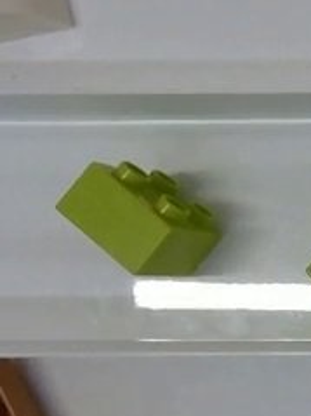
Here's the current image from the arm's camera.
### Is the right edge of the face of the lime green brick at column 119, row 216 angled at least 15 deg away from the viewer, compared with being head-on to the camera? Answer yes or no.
no

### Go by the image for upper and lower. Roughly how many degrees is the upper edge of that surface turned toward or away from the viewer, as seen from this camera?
4 deg away from the viewer

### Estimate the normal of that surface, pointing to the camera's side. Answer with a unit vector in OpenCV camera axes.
(-0.50, -0.07, -0.86)

